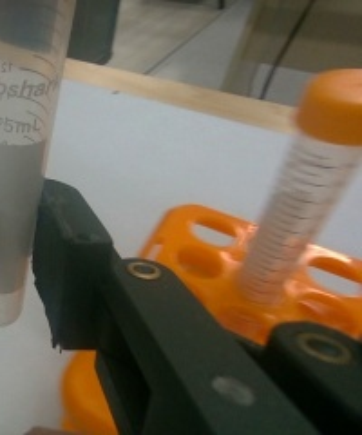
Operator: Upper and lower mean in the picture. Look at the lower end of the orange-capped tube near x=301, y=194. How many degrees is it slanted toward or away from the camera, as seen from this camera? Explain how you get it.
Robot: Ends: lower x=256, y=302; upper x=356, y=69
Axis, upper to lower (right, down, forward): [-0.10, 0.72, 0.69]
Result: 41 deg away.
